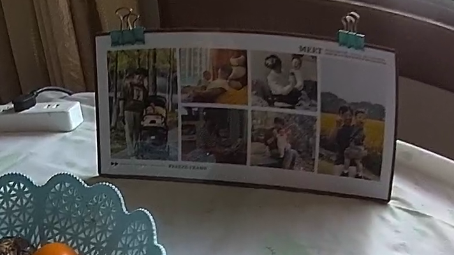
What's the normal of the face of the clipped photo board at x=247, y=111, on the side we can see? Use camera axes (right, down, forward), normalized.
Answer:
(-0.02, 0.05, -1.00)
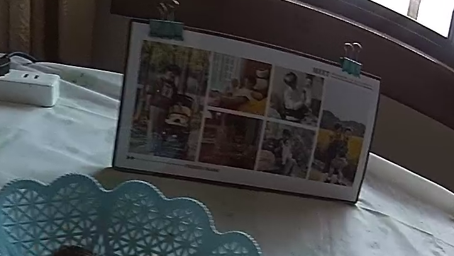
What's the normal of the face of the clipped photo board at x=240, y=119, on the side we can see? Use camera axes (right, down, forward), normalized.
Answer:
(0.29, 0.16, -0.94)
